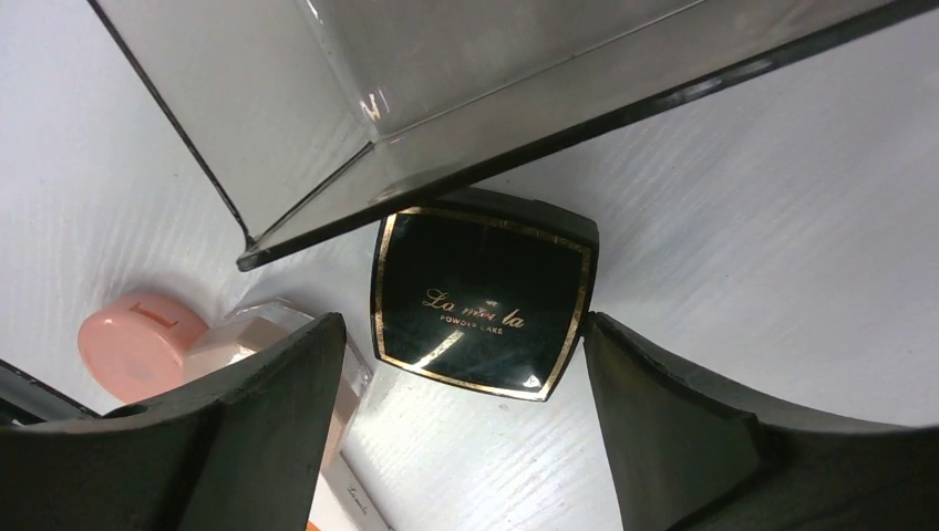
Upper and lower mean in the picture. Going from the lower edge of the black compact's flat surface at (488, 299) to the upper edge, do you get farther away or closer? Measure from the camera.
Closer
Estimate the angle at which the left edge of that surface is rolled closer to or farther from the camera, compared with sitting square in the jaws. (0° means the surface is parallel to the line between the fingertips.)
Farther by 10 degrees
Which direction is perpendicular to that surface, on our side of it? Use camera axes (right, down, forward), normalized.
(-0.17, 0.44, -0.88)
